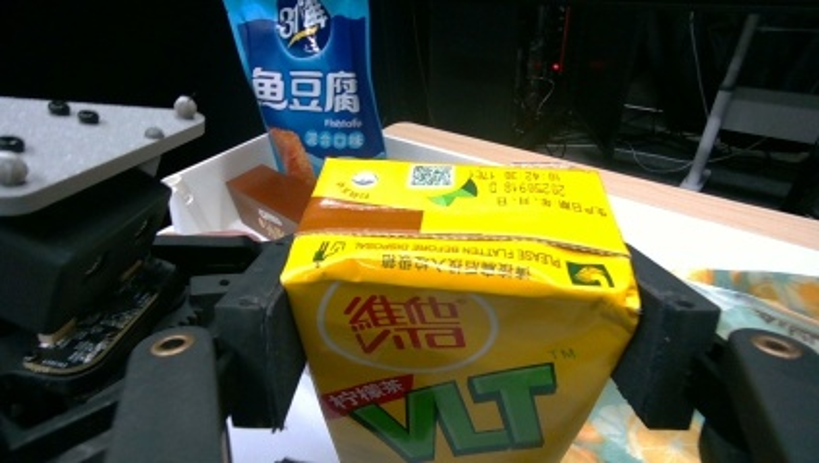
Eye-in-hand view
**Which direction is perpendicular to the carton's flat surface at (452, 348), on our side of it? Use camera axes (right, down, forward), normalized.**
[-0.05, 0.65, -0.76]

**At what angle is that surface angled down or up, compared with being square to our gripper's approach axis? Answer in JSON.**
{"direction": "down", "degrees": 22}

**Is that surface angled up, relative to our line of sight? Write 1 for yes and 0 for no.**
0

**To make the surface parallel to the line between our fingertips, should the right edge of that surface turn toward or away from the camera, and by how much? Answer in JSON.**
{"turn": "away", "degrees": 3}

